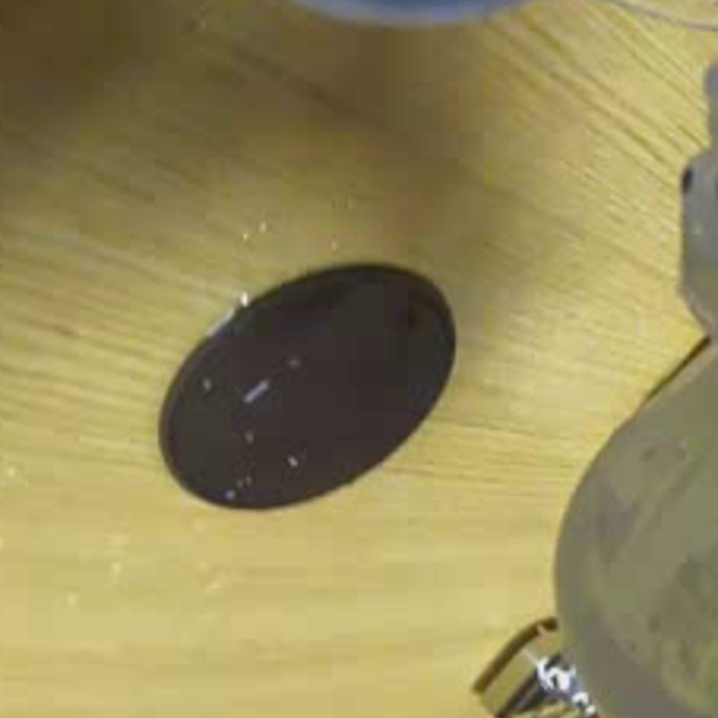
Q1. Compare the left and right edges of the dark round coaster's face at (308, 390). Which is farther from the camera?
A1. Right

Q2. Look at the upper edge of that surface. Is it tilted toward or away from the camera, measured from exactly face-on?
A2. Toward

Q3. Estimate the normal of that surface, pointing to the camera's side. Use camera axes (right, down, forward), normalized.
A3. x=0.49, y=0.67, z=-0.56

